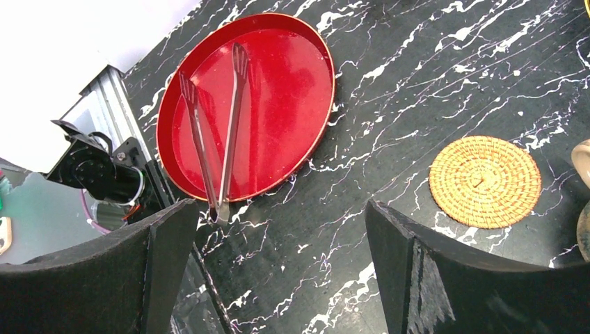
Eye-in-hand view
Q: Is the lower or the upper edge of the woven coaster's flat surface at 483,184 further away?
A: the upper edge
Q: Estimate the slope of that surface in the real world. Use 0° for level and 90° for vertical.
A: 1°
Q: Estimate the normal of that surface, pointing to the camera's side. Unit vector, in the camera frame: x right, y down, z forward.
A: [-0.37, -0.28, -0.88]
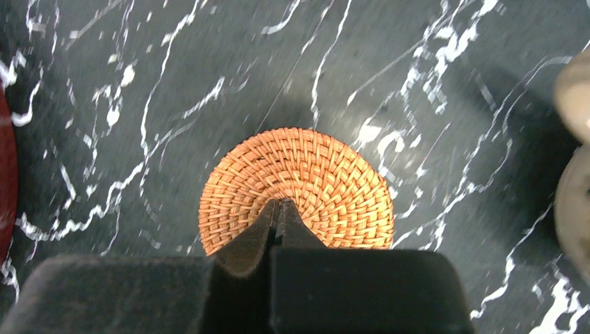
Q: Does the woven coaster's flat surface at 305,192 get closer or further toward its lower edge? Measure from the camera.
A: further
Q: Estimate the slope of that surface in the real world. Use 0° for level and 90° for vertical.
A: 6°
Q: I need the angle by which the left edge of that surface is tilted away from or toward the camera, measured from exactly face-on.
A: 1° away from the camera
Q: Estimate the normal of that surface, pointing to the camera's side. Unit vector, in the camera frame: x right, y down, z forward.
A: [-0.04, 0.26, -0.97]
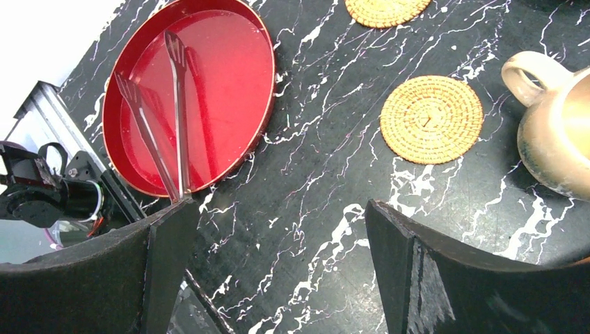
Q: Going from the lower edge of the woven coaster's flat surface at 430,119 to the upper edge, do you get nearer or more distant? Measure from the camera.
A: more distant
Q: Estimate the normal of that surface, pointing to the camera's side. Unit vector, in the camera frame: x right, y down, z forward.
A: [-0.36, -0.18, -0.92]
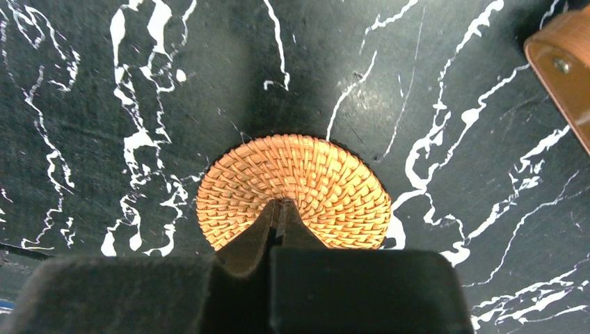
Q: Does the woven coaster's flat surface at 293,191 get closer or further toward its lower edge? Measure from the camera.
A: further
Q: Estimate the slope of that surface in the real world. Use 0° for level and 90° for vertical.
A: 6°
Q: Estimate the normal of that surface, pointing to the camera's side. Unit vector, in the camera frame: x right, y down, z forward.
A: [-0.05, 0.46, -0.89]
